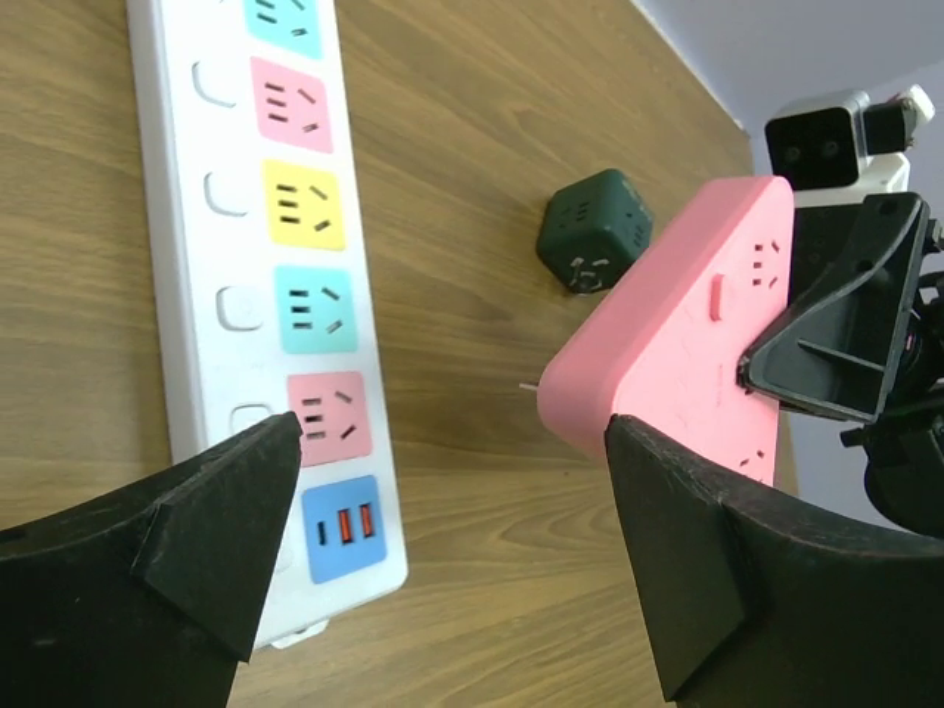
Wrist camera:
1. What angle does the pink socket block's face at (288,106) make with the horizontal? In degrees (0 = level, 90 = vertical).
1°
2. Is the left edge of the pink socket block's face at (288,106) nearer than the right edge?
yes
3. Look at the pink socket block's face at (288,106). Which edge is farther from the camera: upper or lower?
the upper edge
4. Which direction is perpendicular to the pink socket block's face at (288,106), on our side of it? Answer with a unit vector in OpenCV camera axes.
(0.72, -0.15, -0.68)
